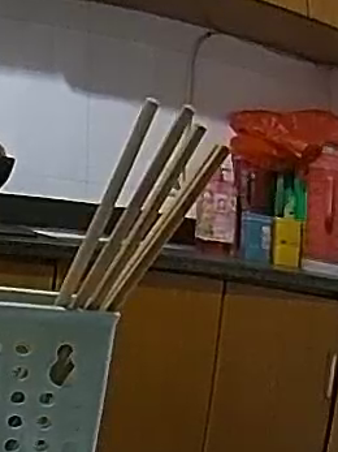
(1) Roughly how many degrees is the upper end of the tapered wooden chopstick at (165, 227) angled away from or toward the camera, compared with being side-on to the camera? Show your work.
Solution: Ends: upper (223, 143); lower (104, 311)
Axis, lower to upper (right, down, forward): (0.59, -0.80, -0.09)
Result: Toward by 6°
